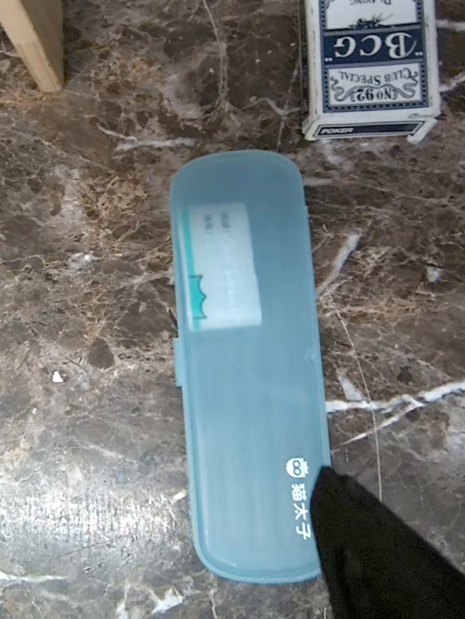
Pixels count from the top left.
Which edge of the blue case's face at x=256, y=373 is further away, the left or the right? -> right
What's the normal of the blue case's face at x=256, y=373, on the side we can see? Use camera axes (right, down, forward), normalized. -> [0.19, 0.06, -0.98]
